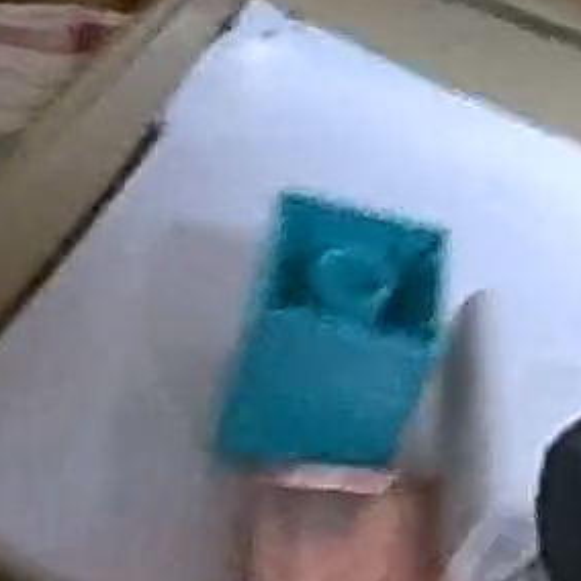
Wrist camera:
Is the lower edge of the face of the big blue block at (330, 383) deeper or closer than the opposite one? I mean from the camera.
Deeper

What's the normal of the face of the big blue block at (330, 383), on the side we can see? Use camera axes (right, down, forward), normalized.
x=-0.06, y=0.55, z=-0.84

